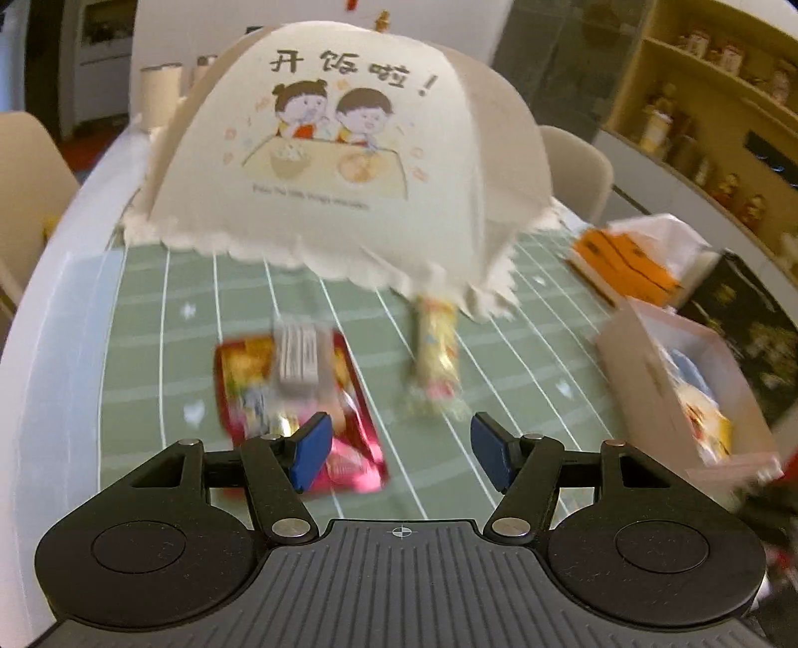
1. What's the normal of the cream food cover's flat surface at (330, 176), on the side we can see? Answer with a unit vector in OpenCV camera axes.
[0.10, 0.18, -0.98]
